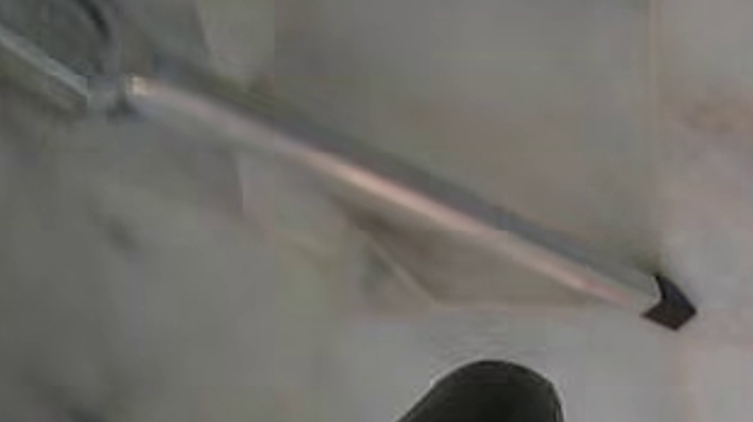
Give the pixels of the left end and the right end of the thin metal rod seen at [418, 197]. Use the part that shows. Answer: [128, 69] and [661, 303]
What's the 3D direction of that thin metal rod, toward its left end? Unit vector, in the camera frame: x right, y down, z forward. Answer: x=-0.84, y=-0.35, z=-0.41
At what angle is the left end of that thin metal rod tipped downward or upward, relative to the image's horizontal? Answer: upward by 24 degrees
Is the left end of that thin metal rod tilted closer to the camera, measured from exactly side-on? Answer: yep
